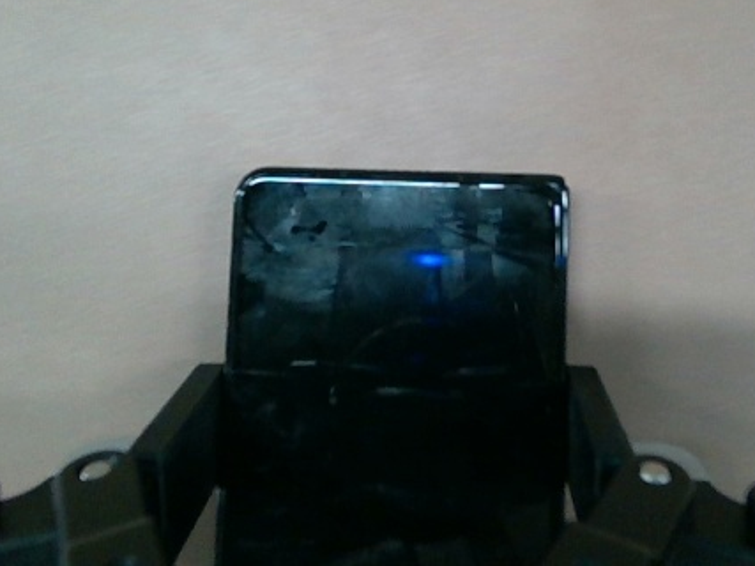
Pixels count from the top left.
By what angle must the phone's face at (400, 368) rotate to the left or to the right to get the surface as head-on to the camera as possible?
turn it right by 4 degrees

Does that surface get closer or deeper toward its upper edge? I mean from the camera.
closer

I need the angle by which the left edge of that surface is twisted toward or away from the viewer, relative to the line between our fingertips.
0 degrees

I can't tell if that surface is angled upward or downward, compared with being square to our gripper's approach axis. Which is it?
up

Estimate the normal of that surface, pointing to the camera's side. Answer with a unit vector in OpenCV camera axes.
x=-0.09, y=0.12, z=-0.99

